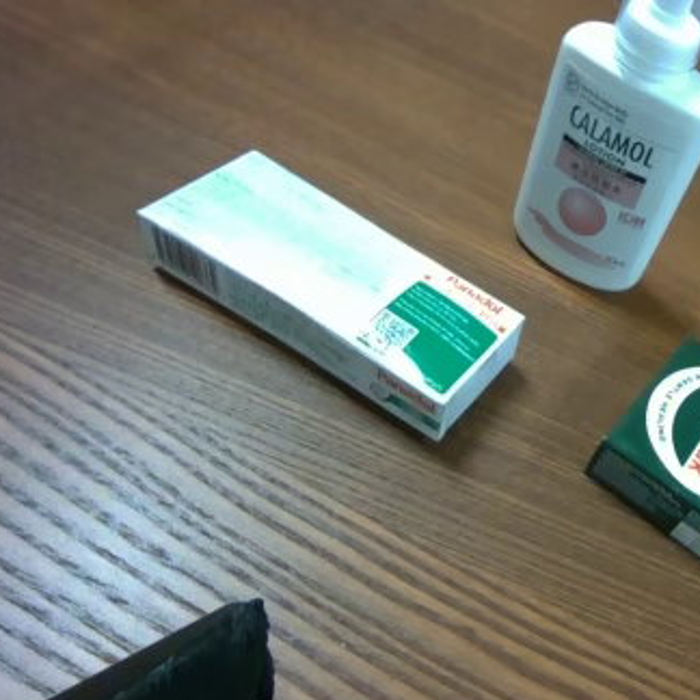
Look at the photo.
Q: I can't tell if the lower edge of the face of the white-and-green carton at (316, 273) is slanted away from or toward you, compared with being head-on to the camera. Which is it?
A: Toward me
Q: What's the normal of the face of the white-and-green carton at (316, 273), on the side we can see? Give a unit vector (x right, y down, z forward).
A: (0.00, -0.63, -0.78)
